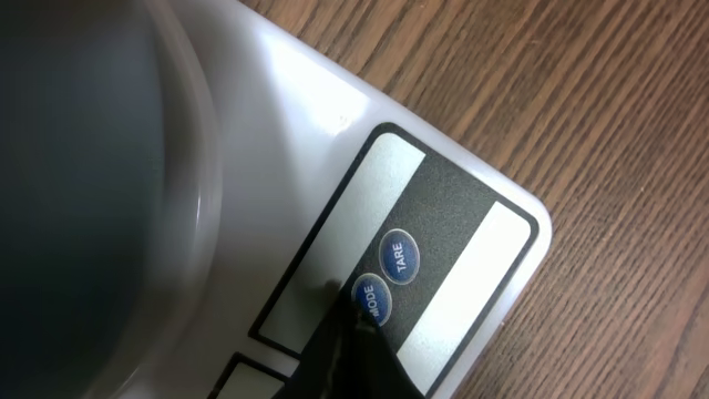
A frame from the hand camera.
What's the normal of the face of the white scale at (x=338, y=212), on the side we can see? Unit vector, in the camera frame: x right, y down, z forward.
[0.09, 0.11, -0.99]
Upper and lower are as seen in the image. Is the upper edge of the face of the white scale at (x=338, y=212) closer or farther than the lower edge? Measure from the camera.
Closer.
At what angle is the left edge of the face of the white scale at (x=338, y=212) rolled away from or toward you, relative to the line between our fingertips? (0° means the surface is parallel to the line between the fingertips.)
Toward by 5°.
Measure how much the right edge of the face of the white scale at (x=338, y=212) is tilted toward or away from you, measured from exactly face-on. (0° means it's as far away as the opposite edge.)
Away by 2°.
